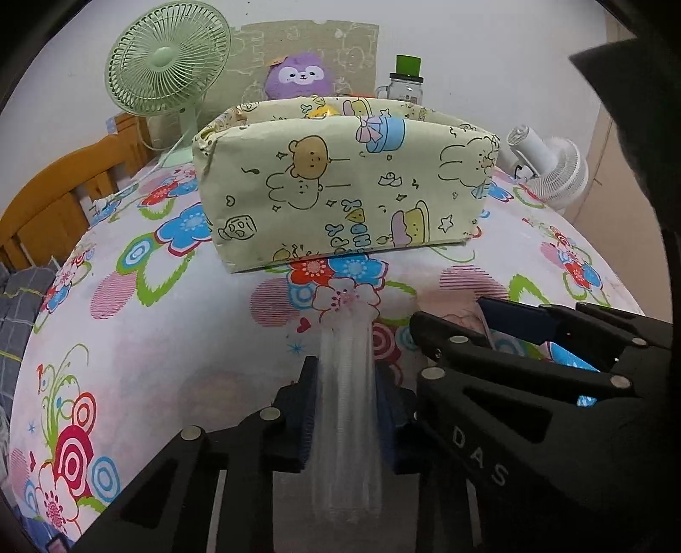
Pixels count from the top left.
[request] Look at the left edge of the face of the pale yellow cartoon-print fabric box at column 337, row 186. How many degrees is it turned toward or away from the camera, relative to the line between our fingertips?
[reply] Toward the camera by 15 degrees
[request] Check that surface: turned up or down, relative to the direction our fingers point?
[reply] Down
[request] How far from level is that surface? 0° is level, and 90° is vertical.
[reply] 87 degrees
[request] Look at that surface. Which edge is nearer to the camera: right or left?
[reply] The left edge
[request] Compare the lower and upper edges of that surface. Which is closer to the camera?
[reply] The upper edge
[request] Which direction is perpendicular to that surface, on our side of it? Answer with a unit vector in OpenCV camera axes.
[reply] [0.25, 0.72, -0.65]
